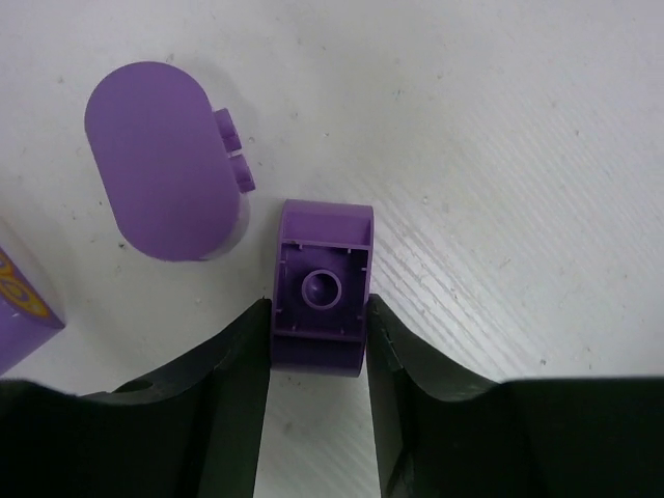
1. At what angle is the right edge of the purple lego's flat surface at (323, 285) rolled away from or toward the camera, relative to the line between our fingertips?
Away by 1°
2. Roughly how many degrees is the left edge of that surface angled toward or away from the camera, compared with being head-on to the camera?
Away by 1°
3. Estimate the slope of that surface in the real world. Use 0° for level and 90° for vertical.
5°
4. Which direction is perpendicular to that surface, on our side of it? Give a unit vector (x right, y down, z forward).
(0.00, -0.05, -1.00)
